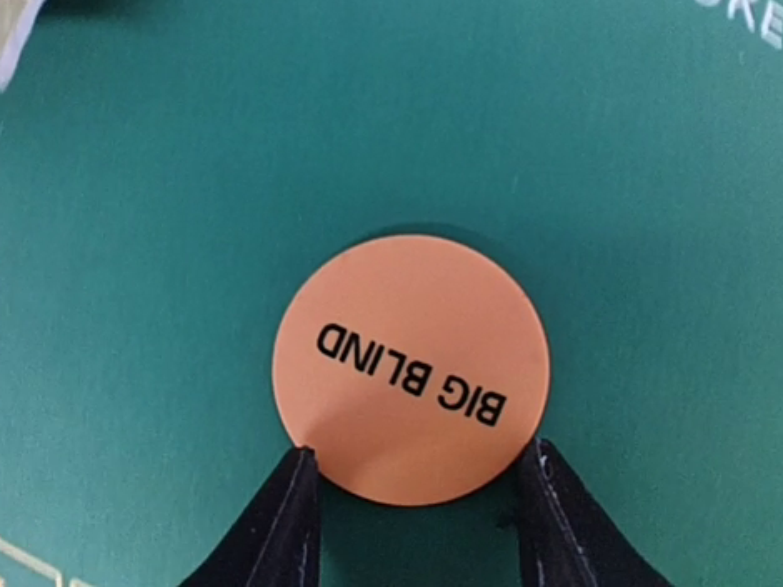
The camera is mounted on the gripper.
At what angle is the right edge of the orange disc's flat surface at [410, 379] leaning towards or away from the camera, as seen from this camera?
Towards by 4 degrees.
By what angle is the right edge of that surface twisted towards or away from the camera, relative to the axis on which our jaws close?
Towards by 4 degrees.
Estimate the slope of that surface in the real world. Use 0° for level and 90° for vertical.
2 degrees.
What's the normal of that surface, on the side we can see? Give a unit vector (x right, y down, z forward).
x=-0.10, y=-0.05, z=-0.99
